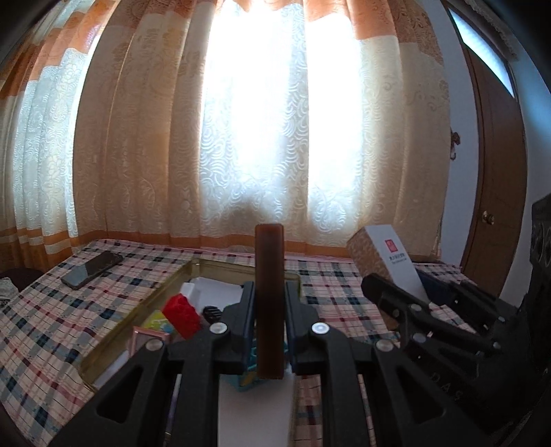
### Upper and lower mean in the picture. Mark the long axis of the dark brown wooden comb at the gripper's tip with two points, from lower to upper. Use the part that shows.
(272, 379) and (268, 223)

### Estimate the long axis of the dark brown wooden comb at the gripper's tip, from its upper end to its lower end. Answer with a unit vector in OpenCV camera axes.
[0.03, 0.97, -0.24]

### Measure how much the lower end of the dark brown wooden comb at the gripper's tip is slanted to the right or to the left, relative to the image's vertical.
To the right by 1 degree

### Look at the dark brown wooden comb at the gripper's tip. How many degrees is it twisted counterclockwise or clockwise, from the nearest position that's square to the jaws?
Counterclockwise by 2 degrees

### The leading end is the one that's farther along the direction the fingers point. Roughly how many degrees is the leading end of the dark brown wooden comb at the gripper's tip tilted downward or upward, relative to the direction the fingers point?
Upward by 64 degrees

